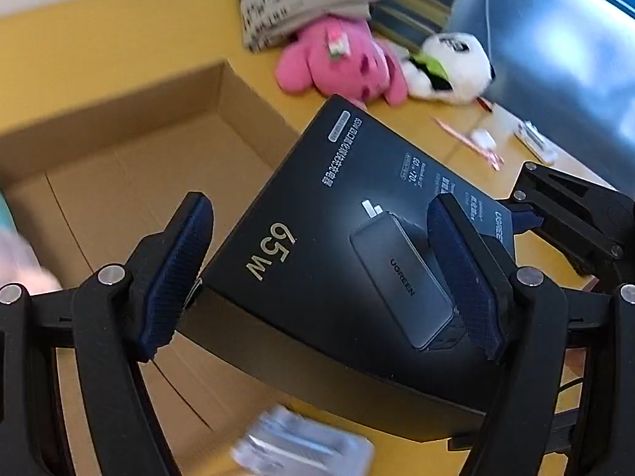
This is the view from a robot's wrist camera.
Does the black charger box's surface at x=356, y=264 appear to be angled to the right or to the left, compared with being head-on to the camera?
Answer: right
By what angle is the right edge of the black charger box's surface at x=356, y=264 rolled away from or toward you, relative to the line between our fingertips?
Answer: away by 24 degrees
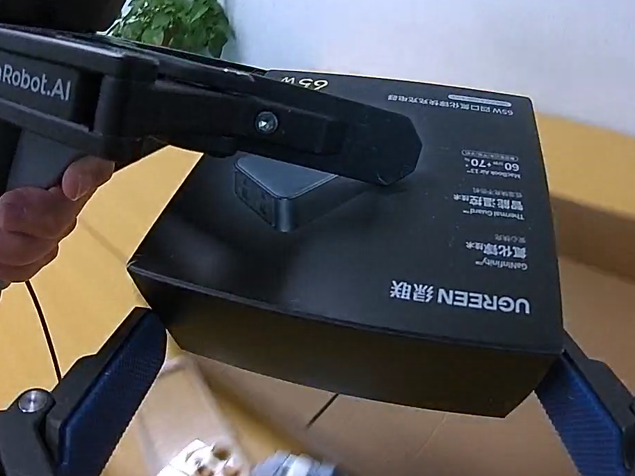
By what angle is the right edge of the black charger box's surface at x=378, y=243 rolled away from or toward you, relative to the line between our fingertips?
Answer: toward by 3 degrees
